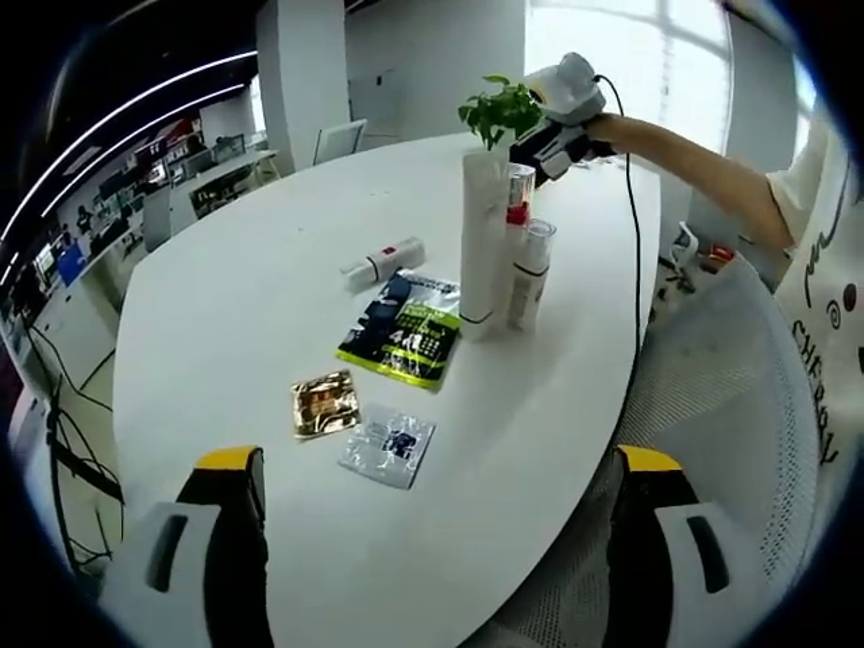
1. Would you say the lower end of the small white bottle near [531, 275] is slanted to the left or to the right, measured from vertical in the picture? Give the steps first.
Ends: lower [518, 329]; upper [541, 220]
Result: To the left
